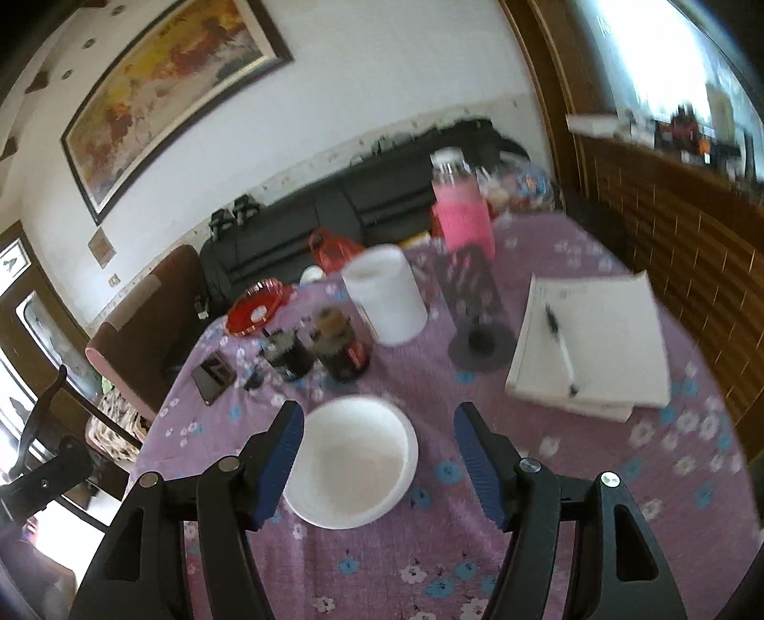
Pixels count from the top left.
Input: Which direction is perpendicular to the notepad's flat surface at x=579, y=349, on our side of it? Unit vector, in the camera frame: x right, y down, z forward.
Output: x=-0.39, y=-0.75, z=-0.54
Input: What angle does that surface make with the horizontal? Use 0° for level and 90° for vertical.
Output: 3°
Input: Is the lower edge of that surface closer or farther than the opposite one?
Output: closer
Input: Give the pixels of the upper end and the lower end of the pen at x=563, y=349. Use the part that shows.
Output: x=545, y=305 and x=577, y=394
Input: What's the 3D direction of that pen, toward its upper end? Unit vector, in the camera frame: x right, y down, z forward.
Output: x=0.14, y=-0.63, z=0.76
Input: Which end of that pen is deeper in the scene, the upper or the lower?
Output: upper
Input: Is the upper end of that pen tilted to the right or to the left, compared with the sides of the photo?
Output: left
